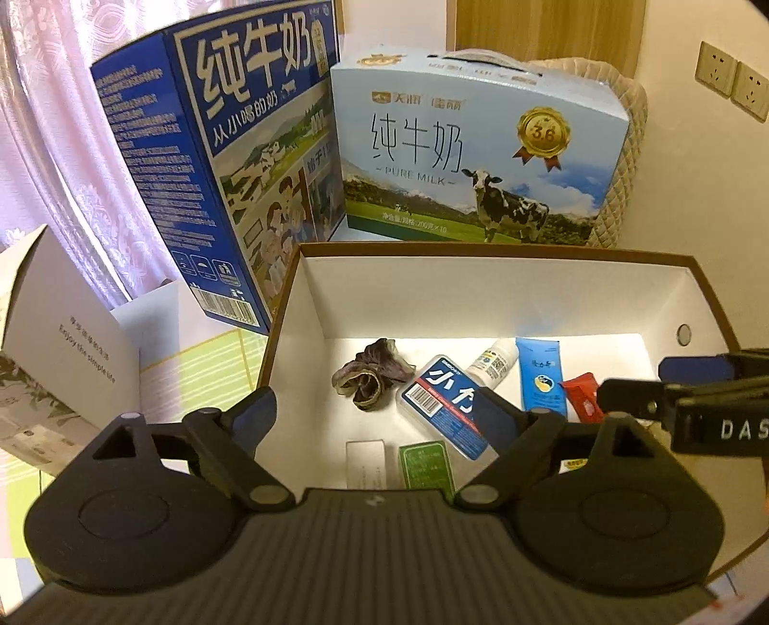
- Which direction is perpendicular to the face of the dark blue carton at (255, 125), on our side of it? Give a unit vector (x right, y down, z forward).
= (0.95, 0.23, -0.21)
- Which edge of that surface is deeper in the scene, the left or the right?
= Right.
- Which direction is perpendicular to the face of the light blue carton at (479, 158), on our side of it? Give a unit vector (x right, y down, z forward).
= (-0.38, 0.72, -0.58)
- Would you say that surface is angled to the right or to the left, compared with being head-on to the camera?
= Left.
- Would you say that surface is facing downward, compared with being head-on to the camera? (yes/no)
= Yes.
